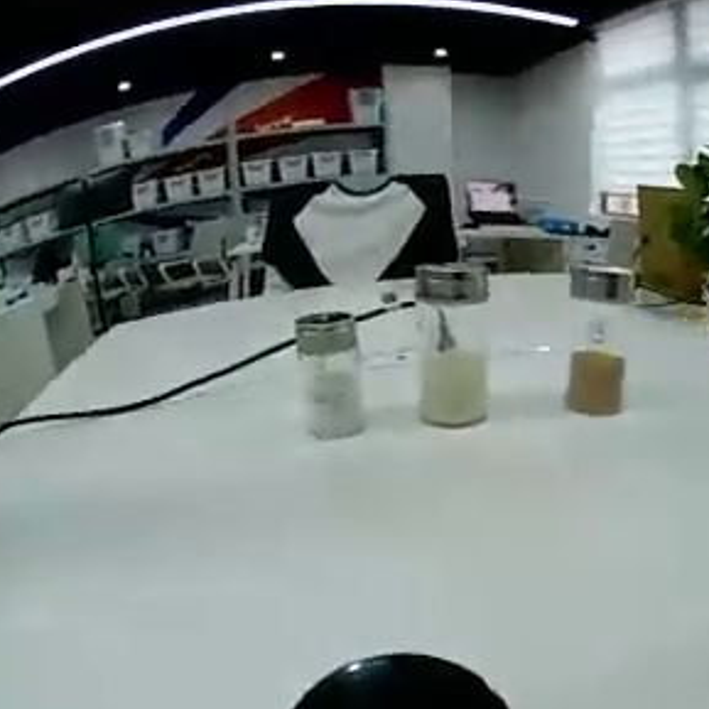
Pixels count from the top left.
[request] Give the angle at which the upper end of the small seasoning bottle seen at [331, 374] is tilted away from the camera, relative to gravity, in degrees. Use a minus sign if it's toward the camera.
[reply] 2
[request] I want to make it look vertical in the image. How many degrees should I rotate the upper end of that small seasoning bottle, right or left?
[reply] turn it right by 5 degrees
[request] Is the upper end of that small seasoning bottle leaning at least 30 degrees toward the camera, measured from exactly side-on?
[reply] no
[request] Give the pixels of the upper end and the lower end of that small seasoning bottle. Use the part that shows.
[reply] [325, 312] and [337, 437]
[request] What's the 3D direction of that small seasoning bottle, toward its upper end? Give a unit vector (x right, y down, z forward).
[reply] [-0.08, -0.97, -0.24]
